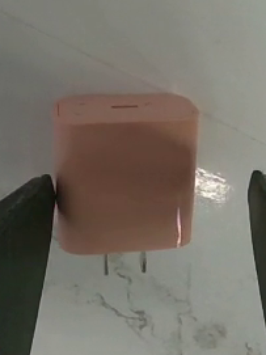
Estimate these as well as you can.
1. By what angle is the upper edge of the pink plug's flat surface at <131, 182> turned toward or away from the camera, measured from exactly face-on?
24 degrees toward
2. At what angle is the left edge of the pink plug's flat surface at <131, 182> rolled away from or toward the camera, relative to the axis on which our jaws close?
10 degrees toward
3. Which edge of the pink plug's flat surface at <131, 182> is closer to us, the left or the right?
Left
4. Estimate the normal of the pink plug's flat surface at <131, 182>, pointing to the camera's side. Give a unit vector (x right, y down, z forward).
(0.13, 0.39, -0.91)
